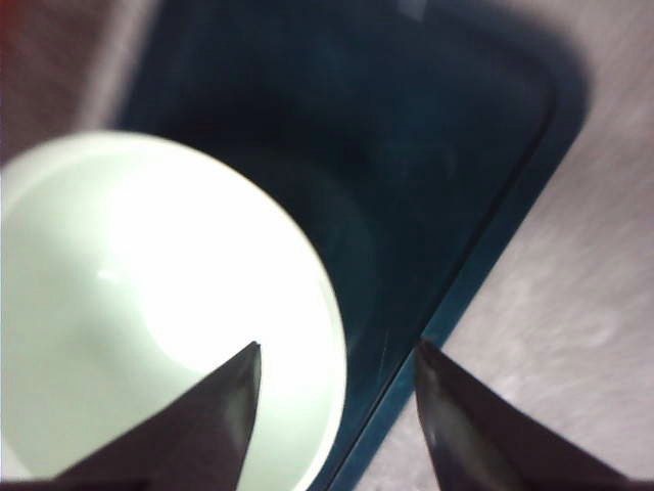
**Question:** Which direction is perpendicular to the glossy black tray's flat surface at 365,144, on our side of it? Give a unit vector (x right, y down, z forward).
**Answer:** [-0.17, 0.19, -0.97]

